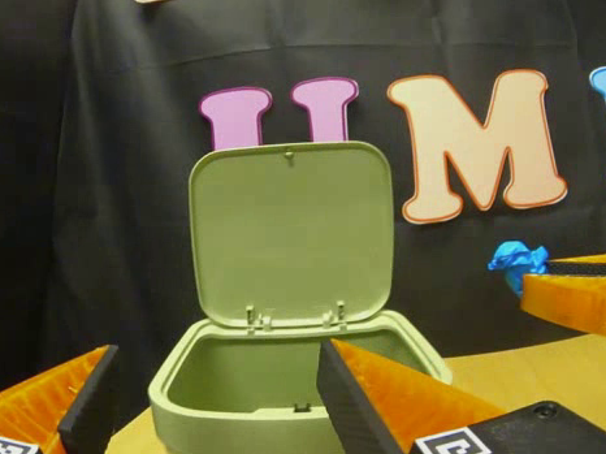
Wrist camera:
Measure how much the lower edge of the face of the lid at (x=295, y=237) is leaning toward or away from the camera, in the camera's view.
Away by 17 degrees
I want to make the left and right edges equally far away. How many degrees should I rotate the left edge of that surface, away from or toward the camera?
Turn it away from the camera by 2 degrees
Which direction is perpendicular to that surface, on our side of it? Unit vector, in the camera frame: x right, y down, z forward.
[0.05, 0.26, -0.96]
